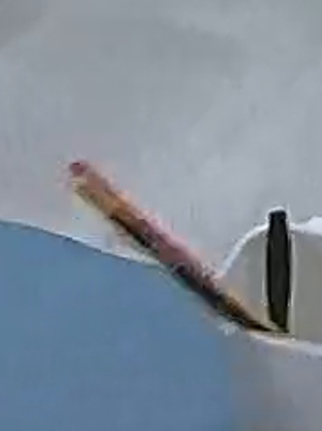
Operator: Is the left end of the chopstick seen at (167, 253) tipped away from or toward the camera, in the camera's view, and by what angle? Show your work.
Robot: Ends: left (71, 164); right (267, 337)
Axis, right to left (right, down, forward): (-0.59, -0.57, -0.57)
Result: toward by 37 degrees
